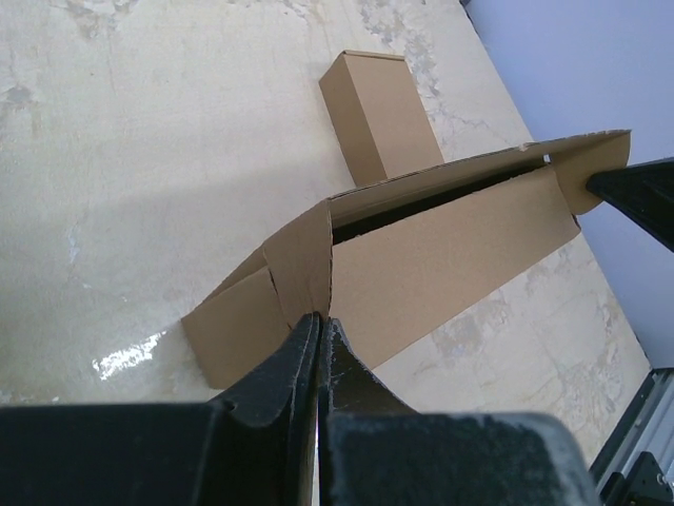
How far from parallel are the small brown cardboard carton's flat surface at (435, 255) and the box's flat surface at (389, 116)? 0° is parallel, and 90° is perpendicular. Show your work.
Normal (right, down, forward): [0.53, -0.22, -0.82]
Other normal: [0.48, -0.29, -0.83]
Result: 5°.
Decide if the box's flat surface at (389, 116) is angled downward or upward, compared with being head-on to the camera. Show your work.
Normal (right, down, forward): [0.48, -0.29, -0.83]
Result: Up.
